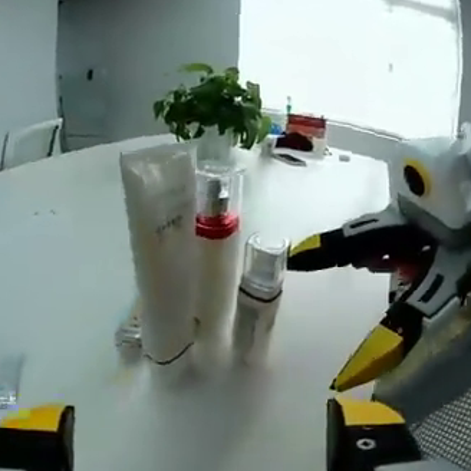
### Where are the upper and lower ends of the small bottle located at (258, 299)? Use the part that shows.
(270, 236) and (244, 362)

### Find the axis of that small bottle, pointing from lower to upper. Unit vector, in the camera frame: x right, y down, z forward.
[0.12, -0.92, -0.37]

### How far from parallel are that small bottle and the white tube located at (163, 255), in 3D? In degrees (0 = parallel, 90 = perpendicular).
4°

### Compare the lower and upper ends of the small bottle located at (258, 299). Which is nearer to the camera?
upper

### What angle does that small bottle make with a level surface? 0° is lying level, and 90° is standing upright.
86°

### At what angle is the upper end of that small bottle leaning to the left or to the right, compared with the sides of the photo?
12° right

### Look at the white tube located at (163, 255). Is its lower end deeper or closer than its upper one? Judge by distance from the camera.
deeper

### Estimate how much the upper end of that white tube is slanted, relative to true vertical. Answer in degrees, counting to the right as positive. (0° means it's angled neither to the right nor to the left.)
-2

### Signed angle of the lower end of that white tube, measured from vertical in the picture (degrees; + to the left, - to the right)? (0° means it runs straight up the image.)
-3

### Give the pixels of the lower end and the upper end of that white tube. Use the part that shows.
(171, 365) and (158, 145)

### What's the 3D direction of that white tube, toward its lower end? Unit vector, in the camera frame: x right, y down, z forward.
[-0.06, 0.92, 0.40]

